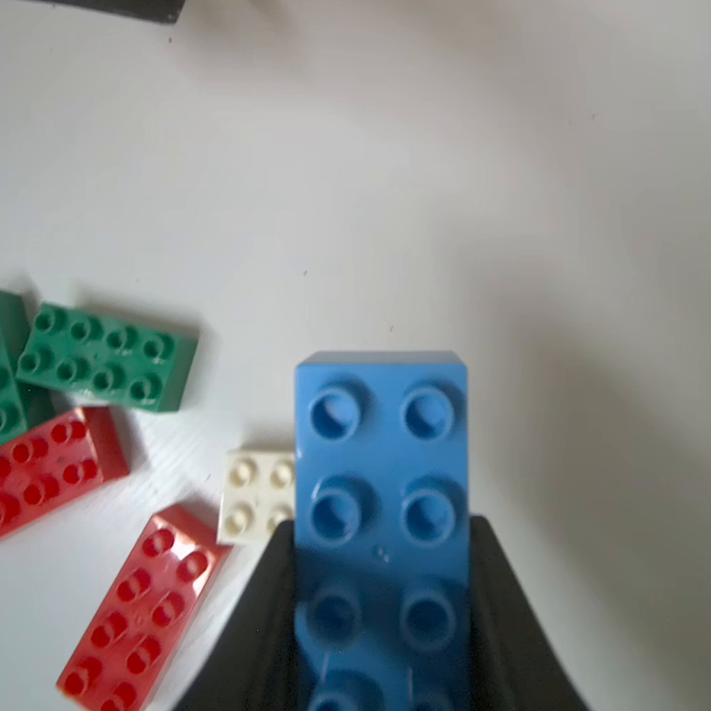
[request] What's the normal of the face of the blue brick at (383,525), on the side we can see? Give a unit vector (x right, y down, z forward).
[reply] (-0.05, 0.02, -1.00)
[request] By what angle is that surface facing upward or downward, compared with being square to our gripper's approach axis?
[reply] Up by 33 degrees
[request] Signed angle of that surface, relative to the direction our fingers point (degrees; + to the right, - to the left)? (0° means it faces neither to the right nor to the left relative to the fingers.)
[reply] -2
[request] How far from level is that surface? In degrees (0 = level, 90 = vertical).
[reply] 7 degrees
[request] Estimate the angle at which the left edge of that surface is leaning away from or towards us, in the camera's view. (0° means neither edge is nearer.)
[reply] 0 degrees
